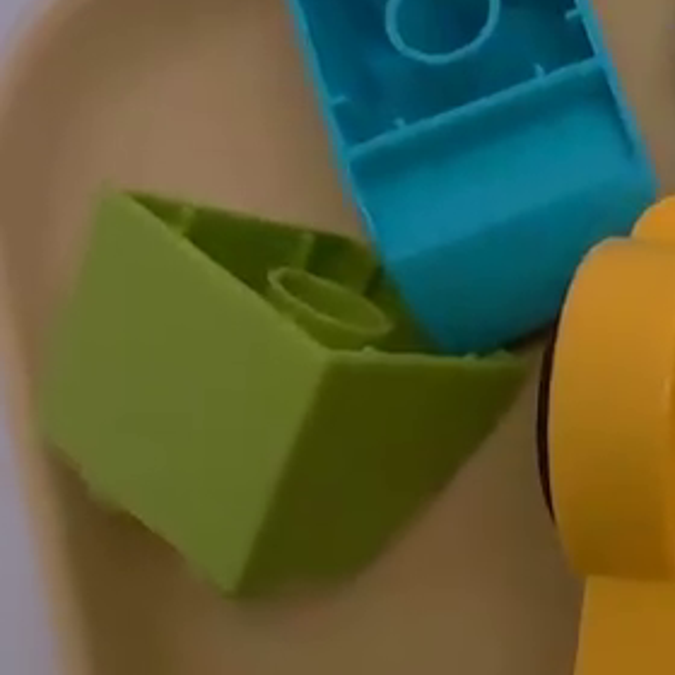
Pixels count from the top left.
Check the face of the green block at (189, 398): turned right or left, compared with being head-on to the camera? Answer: left
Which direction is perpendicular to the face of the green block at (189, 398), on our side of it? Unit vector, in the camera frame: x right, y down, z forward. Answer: x=-0.69, y=-0.01, z=-0.72
